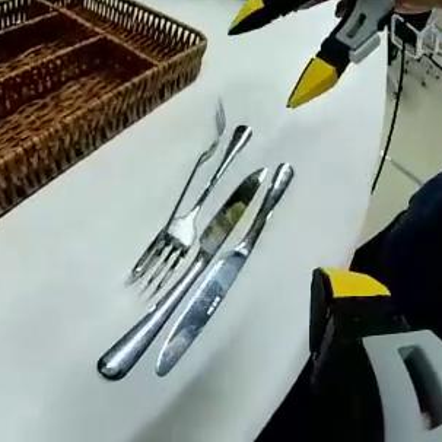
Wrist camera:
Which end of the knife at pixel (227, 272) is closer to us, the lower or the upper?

lower

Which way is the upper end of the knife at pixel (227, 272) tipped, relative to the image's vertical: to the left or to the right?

right

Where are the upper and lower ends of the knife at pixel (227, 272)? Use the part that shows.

(289, 165) and (151, 369)

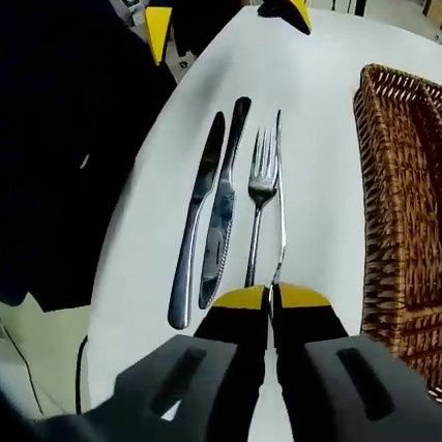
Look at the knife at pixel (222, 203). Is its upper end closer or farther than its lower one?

farther

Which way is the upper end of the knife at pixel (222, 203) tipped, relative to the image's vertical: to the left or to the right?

right

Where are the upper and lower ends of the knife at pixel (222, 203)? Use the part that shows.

(243, 96) and (208, 310)

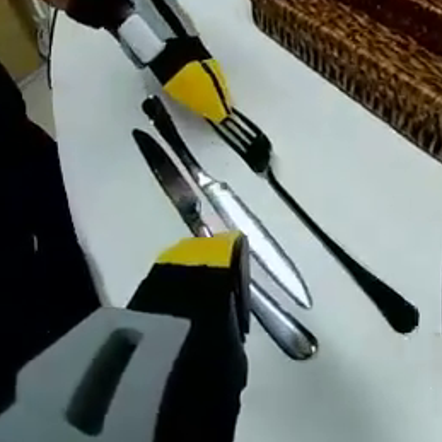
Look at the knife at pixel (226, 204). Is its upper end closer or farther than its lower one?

farther

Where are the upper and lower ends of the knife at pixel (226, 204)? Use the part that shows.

(146, 98) and (317, 301)

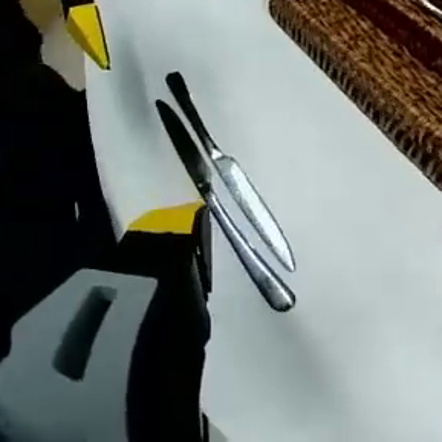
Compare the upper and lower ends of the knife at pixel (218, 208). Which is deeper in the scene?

upper

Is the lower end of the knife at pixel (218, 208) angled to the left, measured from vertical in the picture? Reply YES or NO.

NO

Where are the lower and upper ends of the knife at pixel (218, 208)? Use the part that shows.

(287, 310) and (162, 98)

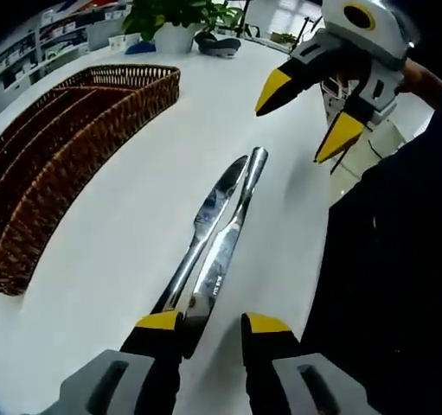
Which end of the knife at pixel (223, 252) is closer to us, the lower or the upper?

lower

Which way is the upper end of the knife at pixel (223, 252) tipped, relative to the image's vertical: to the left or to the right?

right

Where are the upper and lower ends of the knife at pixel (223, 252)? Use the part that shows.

(262, 147) and (179, 355)

